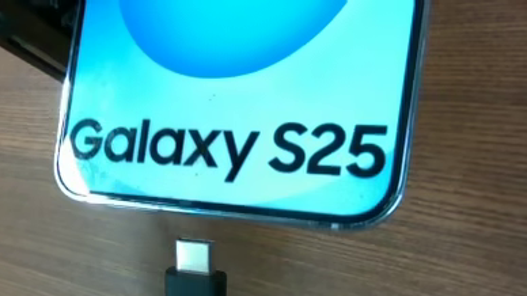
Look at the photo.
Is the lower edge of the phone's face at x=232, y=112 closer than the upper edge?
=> Yes.
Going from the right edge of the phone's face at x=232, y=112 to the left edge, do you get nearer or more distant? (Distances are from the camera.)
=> More distant.
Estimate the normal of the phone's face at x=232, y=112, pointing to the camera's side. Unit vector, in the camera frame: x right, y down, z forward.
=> (-0.23, -0.26, -0.94)
